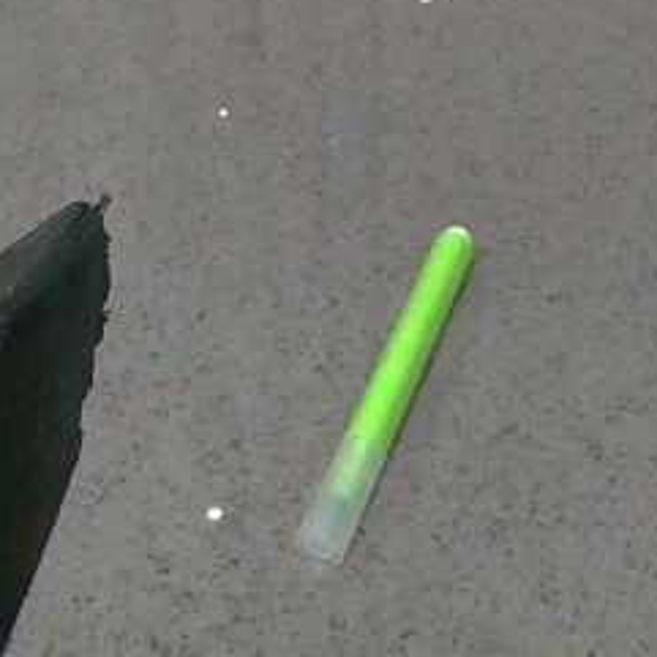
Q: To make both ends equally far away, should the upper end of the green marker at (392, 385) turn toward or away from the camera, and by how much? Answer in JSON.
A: {"turn": "toward", "degrees": 32}
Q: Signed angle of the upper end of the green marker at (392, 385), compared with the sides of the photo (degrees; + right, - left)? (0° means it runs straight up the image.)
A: 24
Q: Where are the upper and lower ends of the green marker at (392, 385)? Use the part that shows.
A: (463, 228) and (315, 557)
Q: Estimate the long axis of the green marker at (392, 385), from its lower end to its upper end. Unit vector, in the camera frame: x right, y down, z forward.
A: x=0.40, y=-0.74, z=0.54
